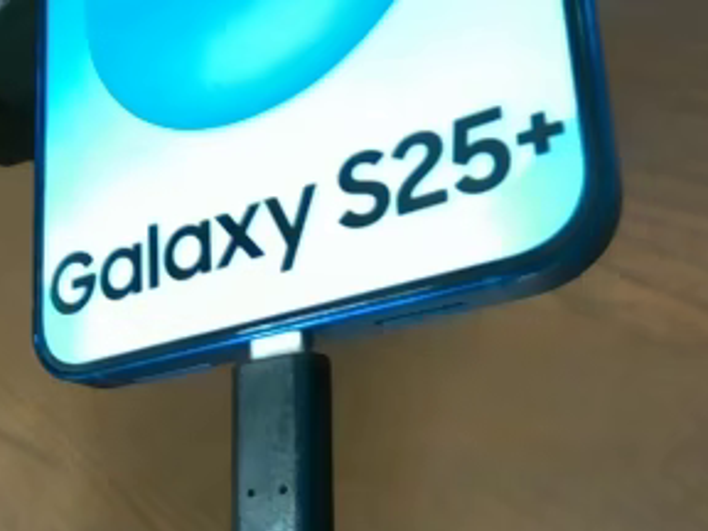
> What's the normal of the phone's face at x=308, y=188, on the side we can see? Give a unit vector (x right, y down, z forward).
[-0.38, -0.29, -0.88]
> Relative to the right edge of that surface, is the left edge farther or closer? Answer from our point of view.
farther
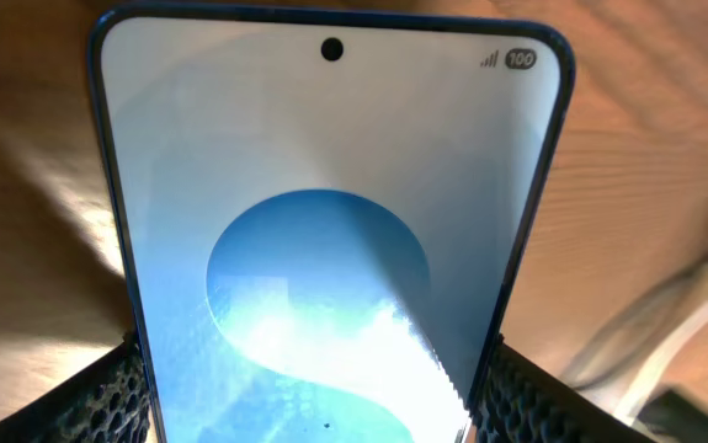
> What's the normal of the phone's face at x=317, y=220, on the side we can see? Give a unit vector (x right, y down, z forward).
[0.11, 0.41, -0.91]
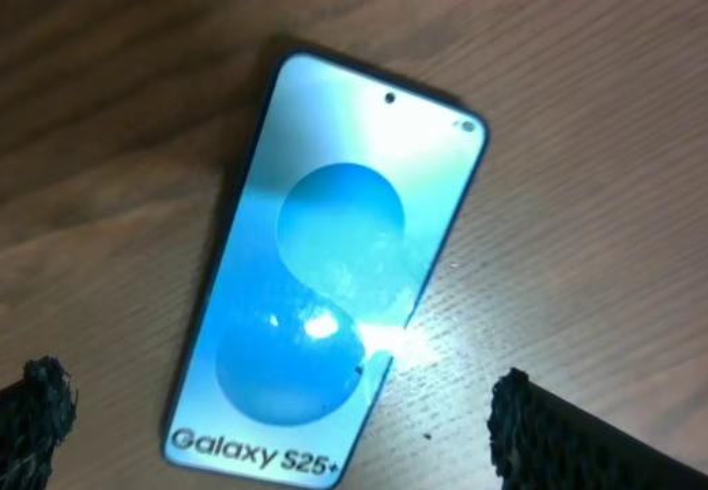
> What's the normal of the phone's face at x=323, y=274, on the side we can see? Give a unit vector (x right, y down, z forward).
[0.26, 0.28, -0.92]
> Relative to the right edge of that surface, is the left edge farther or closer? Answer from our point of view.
closer
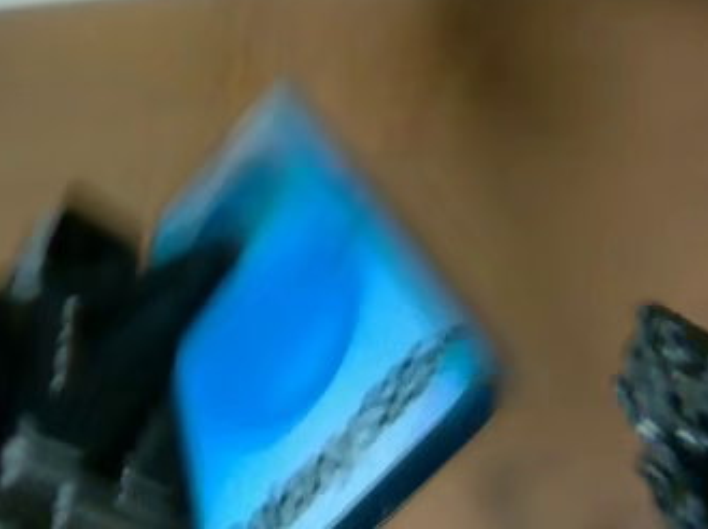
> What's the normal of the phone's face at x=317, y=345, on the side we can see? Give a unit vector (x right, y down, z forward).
[-0.63, -0.45, -0.63]
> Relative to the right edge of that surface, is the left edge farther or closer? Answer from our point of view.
farther
